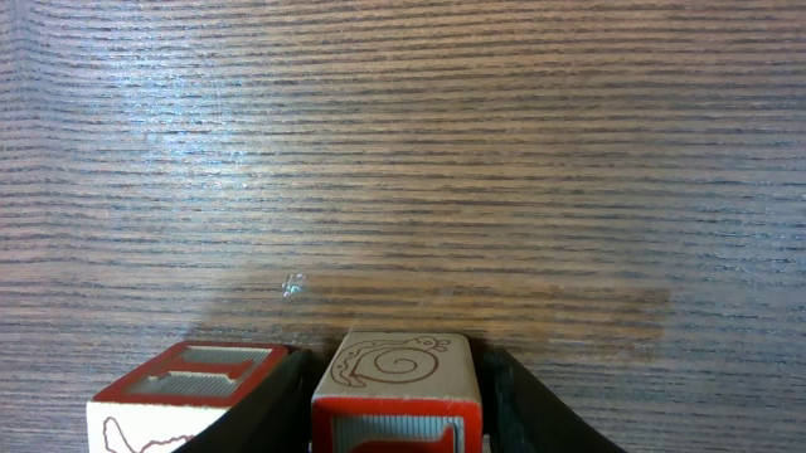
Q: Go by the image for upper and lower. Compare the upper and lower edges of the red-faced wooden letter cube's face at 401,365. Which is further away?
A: Upper
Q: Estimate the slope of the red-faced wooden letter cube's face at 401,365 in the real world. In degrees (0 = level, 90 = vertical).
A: 85 degrees
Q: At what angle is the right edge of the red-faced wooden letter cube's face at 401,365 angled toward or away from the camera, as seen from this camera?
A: Toward by 3 degrees
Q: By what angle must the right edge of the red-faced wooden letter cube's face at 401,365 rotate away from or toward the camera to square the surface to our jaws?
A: Turn it away from the camera by 2 degrees
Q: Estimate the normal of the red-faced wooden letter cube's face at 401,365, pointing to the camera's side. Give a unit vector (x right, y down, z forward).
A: (-0.02, -0.98, -0.18)
